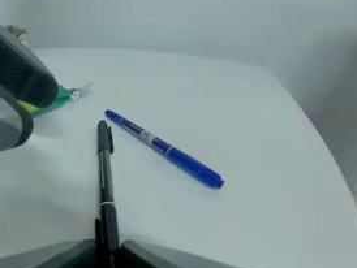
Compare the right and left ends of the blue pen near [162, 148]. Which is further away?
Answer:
left
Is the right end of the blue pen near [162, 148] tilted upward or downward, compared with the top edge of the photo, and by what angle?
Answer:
33 deg down
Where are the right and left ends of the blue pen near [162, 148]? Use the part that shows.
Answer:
[222, 187] and [105, 111]
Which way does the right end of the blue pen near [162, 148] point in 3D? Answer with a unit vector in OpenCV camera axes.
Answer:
(0.79, 0.45, -0.41)
